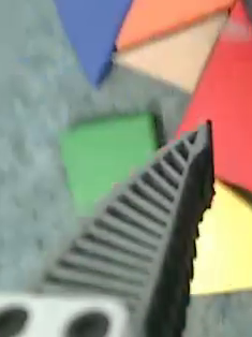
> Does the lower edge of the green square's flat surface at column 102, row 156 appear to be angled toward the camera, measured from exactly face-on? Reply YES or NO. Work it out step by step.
Normal (right, down, forward): x=-0.20, y=0.17, z=-0.97
Result: NO
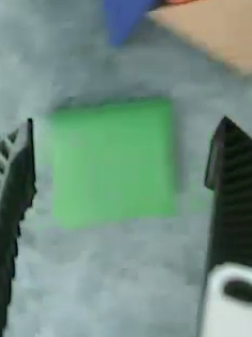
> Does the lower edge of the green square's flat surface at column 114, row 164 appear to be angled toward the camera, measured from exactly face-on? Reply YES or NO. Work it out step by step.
Normal (right, down, forward): x=0.10, y=0.46, z=-0.88
Result: NO
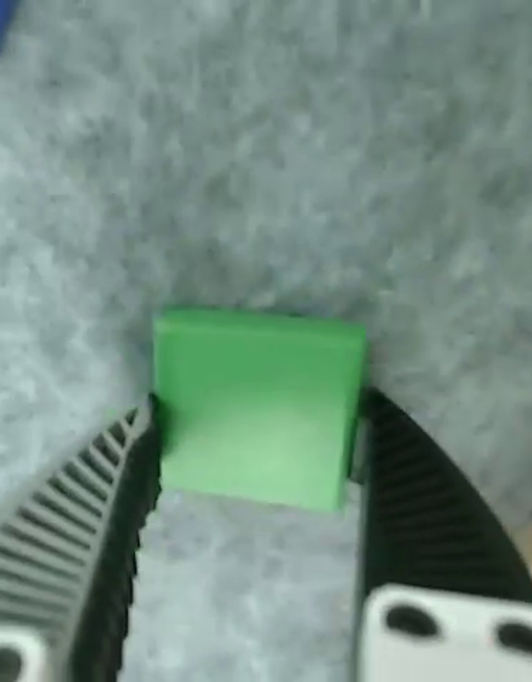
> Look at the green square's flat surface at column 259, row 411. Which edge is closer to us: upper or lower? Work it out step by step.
Normal (right, down, forward): x=-0.07, y=0.39, z=-0.92
Result: Upper.
